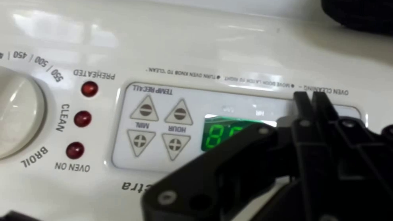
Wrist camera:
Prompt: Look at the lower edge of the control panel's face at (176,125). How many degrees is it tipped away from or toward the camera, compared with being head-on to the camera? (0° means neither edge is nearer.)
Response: Toward the camera by 2°.

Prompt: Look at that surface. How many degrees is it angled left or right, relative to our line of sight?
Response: Left by 10°.

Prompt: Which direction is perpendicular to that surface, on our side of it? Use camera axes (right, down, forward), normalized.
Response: (-0.11, -0.08, -0.99)

